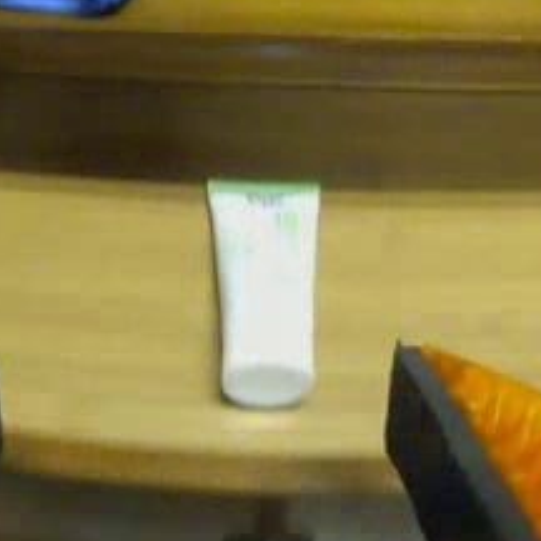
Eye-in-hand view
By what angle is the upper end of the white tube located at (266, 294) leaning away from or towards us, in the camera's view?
away by 40°
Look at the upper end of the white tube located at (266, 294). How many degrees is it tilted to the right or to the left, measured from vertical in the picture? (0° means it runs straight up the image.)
0°
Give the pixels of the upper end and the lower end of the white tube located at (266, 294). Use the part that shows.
(266, 180) and (264, 407)
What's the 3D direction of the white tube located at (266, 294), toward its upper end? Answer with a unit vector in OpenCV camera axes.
(0.00, -0.76, 0.65)
